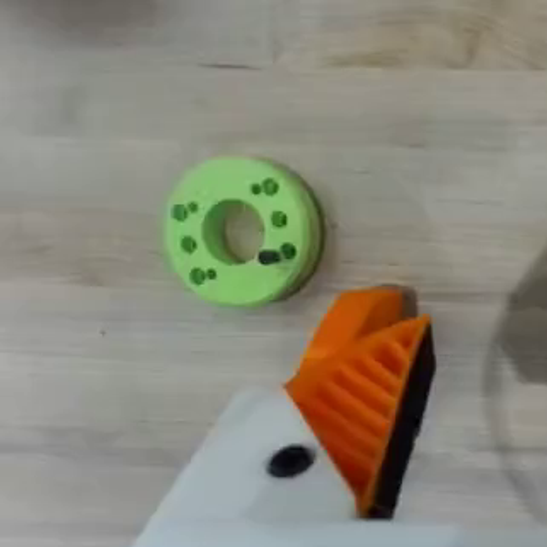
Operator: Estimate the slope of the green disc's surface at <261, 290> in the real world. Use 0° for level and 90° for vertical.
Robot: 0°
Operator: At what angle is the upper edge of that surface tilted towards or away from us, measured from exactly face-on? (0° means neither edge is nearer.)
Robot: towards by 3°
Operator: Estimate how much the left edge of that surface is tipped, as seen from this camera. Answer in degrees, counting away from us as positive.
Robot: 30
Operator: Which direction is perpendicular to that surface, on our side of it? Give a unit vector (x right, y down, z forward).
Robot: x=-0.48, y=0.02, z=-0.88
